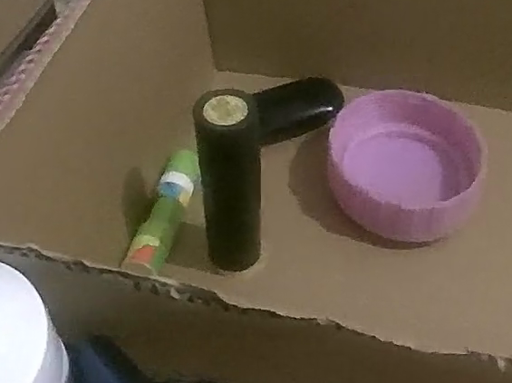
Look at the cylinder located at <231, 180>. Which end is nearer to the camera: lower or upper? The upper end.
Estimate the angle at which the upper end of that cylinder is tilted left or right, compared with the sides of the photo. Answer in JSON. {"direction": "left", "degrees": 2}
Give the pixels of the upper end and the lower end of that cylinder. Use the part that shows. <226, 89> and <233, 271>
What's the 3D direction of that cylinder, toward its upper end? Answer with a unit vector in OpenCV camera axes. (0.00, -0.71, -0.70)
